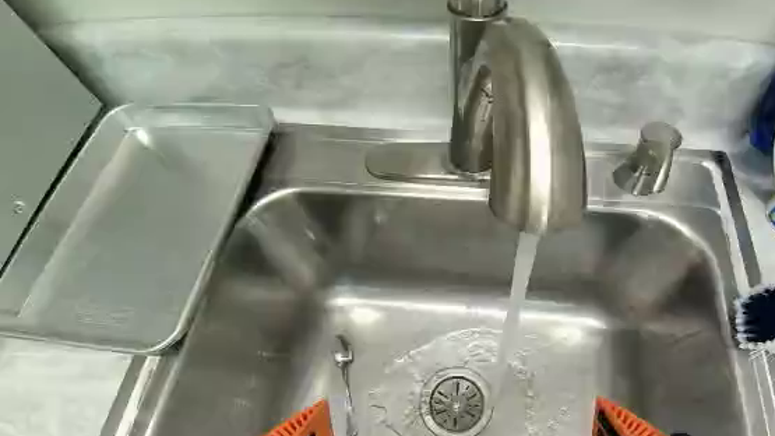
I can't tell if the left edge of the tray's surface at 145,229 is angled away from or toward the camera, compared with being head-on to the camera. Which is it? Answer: away
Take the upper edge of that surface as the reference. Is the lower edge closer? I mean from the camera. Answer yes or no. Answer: yes
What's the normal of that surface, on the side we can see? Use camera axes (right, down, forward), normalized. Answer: (-0.19, -0.61, -0.76)
